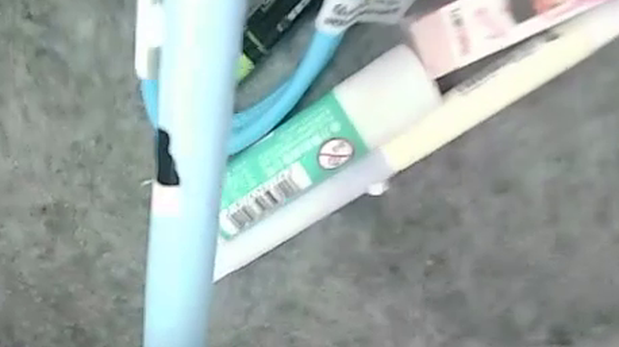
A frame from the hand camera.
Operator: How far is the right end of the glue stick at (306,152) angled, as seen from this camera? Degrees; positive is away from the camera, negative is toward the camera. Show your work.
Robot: Ends: right (423,66); left (202,228)
Axis, left to right (right, down, forward): (0.81, -0.57, -0.12)
Result: -6
